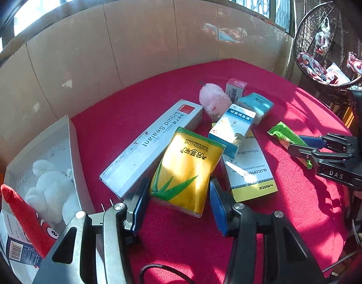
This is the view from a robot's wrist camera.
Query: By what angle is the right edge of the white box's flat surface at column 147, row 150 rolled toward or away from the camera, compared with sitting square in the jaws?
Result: toward by 4 degrees
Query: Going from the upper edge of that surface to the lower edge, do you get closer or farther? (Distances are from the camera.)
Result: closer
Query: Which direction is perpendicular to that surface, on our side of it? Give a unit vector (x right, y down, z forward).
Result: [-0.05, -0.64, -0.77]
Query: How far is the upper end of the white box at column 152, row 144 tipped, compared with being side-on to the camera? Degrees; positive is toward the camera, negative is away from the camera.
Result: -29
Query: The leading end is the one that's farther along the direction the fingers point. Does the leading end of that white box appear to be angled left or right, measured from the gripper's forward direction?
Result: right
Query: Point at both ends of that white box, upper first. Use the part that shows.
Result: column 195, row 99 and column 111, row 189
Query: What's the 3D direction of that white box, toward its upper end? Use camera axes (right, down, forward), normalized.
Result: [0.53, -0.66, 0.53]
